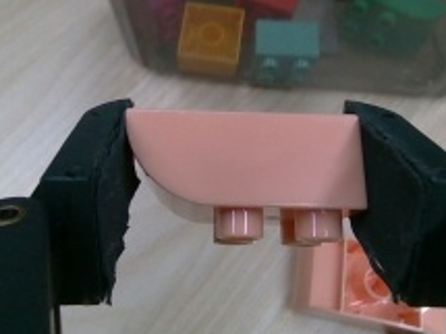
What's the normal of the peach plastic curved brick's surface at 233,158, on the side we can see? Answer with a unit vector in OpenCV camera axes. [0.03, -0.13, -0.99]
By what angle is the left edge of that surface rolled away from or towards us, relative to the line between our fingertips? 1 degree away from us
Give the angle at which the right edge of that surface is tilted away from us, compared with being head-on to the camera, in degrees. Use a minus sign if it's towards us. 3
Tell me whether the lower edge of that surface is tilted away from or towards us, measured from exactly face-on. towards us
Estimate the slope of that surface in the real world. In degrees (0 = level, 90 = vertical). 14 degrees
